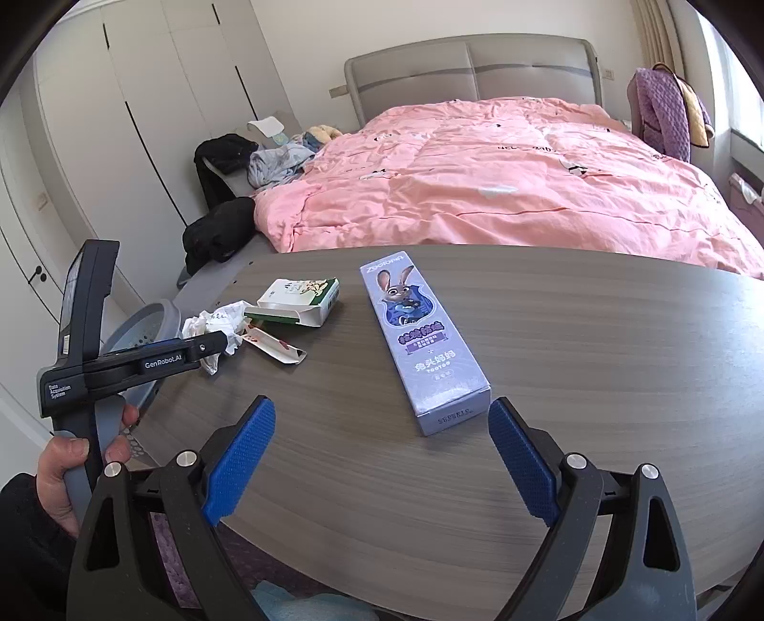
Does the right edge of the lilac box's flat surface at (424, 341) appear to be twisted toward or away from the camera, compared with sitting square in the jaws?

toward the camera

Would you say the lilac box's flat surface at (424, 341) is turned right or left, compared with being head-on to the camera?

left

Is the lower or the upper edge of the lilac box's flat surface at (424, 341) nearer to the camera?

the lower edge

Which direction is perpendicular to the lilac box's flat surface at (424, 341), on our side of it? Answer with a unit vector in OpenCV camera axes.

x=-0.26, y=-0.70, z=-0.67

